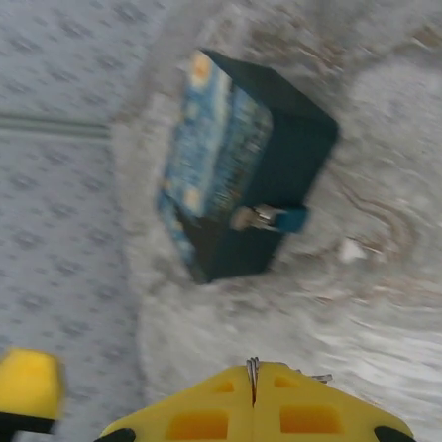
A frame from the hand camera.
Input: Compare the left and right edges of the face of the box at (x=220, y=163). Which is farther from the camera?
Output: Left.
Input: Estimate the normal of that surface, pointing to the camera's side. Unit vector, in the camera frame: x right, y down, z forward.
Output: [-0.85, 0.04, -0.53]
